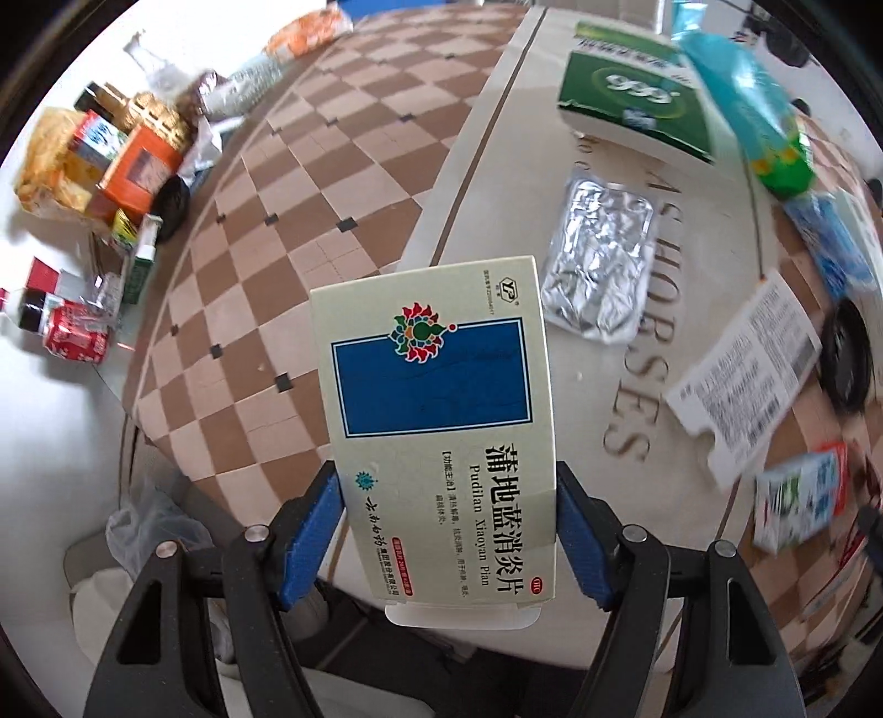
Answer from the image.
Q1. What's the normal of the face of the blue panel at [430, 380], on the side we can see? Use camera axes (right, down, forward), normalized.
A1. x=-0.17, y=0.01, z=-0.99

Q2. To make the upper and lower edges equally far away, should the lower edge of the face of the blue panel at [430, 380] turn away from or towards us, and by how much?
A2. Turn it 4 deg towards us

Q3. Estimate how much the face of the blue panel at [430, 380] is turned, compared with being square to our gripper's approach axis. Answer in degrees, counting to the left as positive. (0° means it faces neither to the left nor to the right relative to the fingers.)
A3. 10

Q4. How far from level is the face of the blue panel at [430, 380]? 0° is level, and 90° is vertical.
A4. 12 deg

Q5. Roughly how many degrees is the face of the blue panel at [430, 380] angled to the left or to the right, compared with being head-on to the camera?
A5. 12 deg to the left

